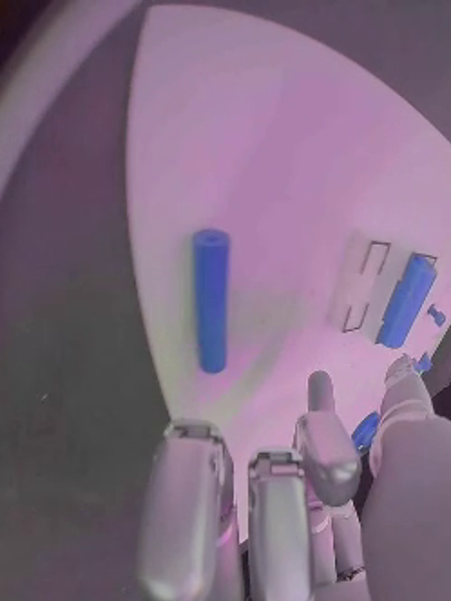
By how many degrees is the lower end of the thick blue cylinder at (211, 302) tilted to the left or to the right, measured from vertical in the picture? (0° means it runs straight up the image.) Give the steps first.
Ends: lower (214, 372); upper (212, 230)
Result: To the right by 1 degree
